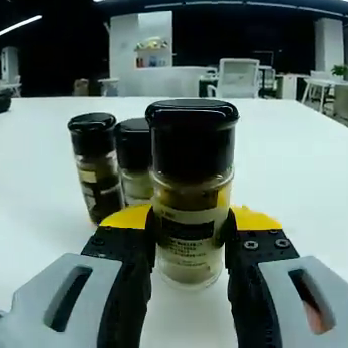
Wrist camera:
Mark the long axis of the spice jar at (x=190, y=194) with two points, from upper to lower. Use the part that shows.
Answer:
(x=192, y=99) and (x=189, y=287)
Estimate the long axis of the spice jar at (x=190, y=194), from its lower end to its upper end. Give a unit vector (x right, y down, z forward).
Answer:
[-0.01, -0.89, -0.45]
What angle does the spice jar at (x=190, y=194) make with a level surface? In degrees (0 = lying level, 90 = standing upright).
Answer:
87 deg
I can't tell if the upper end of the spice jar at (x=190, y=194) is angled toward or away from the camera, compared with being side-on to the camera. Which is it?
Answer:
Toward the camera
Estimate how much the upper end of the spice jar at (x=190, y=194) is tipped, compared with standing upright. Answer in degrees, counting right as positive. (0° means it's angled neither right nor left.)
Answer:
1
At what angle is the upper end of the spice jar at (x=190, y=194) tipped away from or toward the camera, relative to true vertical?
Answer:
3 deg away from the camera
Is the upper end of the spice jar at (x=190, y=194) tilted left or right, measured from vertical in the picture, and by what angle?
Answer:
1 deg right
